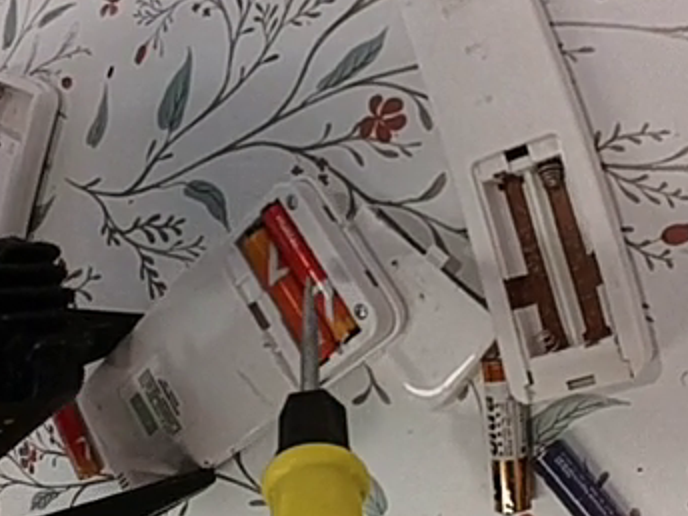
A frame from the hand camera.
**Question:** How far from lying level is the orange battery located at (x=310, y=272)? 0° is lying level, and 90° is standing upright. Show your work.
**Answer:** Ends: upper (x=266, y=208); lower (x=353, y=335)
Axis, lower to upper (right, down, forward): (-0.55, -0.78, 0.29)
Up: (-0.50, -0.02, -0.87)
Result: 2 deg

